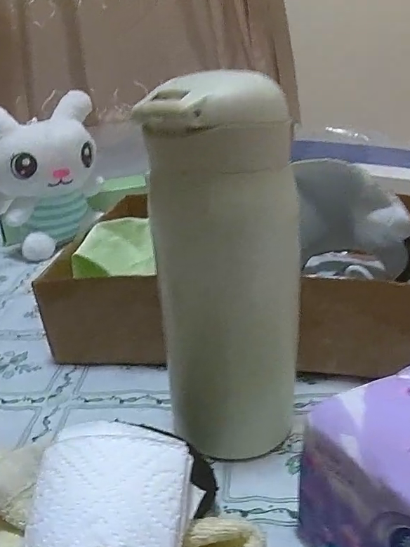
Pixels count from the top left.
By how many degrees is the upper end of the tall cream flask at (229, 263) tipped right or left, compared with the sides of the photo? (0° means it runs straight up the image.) 4 degrees left.
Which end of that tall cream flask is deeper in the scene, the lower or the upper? The lower end.
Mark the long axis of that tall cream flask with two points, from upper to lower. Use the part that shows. (210, 70) and (234, 460)
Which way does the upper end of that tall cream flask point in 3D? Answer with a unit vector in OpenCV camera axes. (-0.06, -0.93, -0.37)
